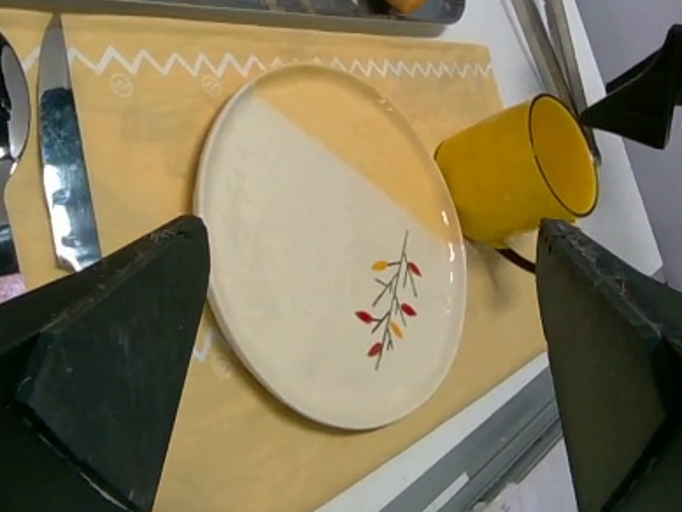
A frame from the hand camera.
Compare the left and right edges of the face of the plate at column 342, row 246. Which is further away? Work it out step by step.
Normal (right, down, forward): (0.69, -0.20, -0.70)
Result: The right edge
